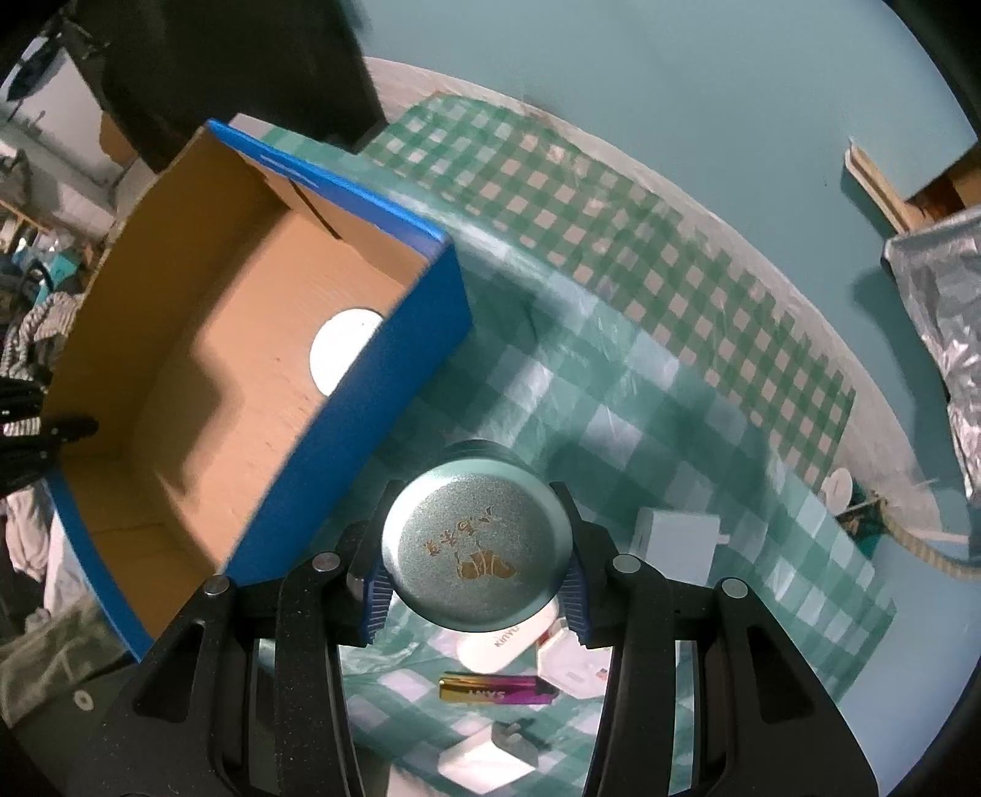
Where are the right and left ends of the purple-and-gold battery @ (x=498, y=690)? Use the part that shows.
(x=558, y=691) and (x=438, y=686)

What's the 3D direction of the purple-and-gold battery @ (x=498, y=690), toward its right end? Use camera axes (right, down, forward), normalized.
x=1.00, y=0.04, z=-0.04

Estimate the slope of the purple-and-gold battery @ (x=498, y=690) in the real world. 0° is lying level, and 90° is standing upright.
0 deg

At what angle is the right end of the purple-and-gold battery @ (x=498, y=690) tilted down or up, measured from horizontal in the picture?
2 deg down

